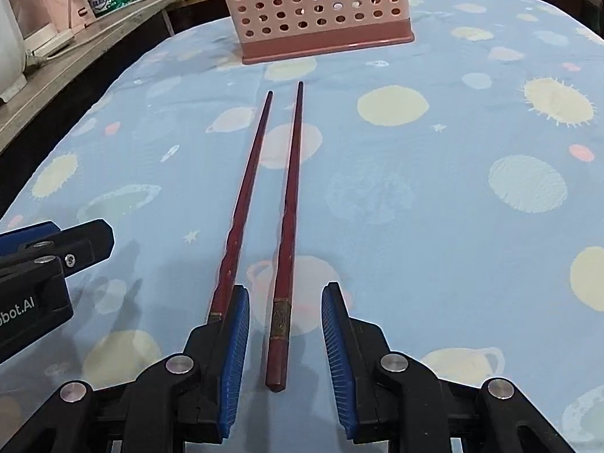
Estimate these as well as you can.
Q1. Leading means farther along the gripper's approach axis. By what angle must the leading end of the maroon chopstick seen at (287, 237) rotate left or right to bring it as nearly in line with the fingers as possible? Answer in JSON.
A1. {"turn": "left", "degrees": 5}

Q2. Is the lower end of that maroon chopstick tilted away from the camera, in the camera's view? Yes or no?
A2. No.

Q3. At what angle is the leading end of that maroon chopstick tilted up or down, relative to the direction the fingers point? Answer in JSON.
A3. {"direction": "up", "degrees": 32}

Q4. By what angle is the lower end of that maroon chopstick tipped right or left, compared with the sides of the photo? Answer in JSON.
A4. {"direction": "left", "degrees": 5}

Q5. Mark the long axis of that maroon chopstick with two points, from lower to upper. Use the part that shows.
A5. (274, 391) and (300, 82)

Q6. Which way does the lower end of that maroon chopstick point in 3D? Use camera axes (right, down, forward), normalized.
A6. x=-0.04, y=0.76, z=-0.65

